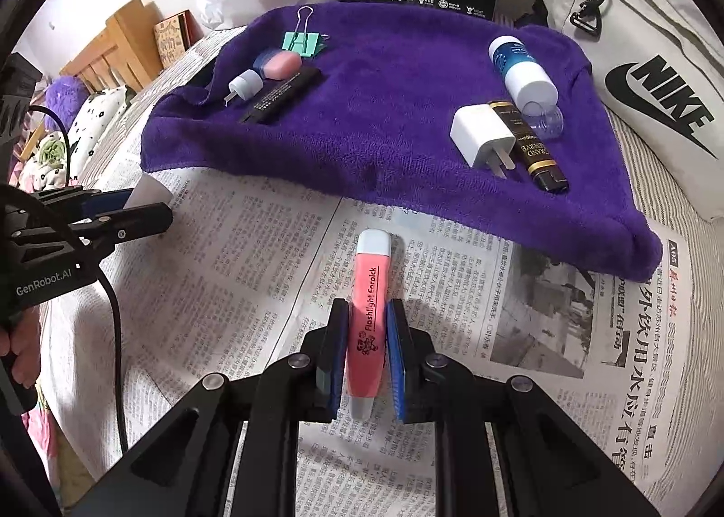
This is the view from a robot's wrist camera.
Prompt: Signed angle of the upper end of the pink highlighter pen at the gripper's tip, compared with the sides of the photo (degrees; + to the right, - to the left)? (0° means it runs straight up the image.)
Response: 4

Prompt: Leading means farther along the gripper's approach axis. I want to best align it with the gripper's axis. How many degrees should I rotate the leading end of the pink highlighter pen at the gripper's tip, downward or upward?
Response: turn it 51 degrees down

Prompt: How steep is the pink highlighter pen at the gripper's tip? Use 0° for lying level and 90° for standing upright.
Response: 3 degrees

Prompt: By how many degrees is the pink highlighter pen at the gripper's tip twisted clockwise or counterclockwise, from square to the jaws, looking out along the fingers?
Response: 5 degrees CW

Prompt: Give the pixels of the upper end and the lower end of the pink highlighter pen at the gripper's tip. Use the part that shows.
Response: (375,229) and (361,419)

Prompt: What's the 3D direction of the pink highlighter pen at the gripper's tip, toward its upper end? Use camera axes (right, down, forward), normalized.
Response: [0.08, -0.94, 0.34]

